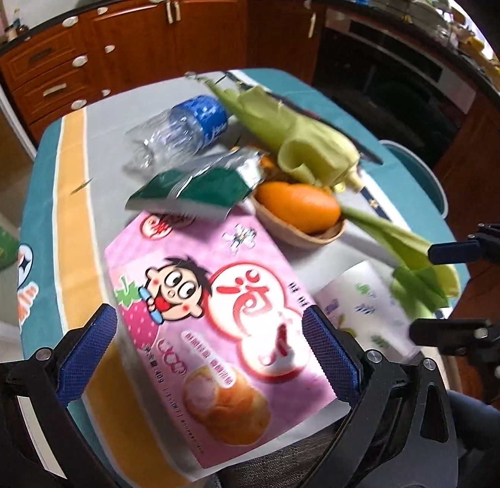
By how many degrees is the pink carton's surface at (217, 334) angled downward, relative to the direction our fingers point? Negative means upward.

-43

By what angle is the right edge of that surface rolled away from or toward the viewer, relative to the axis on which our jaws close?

2 deg toward the viewer

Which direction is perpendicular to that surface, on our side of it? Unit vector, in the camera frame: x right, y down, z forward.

x=0.14, y=-0.47, z=-0.87

